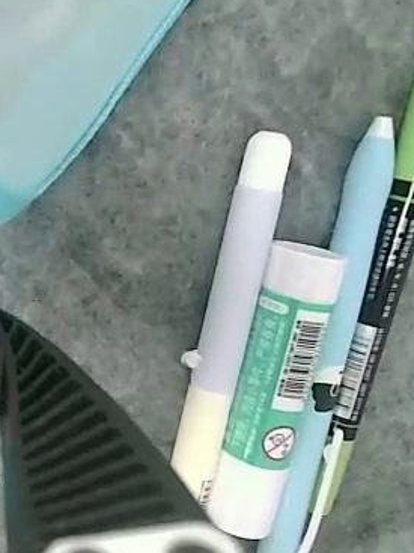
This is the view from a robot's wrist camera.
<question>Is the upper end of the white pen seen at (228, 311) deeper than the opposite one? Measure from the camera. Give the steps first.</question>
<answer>Ends: upper (273, 131); lower (183, 496)
Axis, lower to upper (right, down, forward): (0.24, -0.96, -0.12)
Result: No</answer>
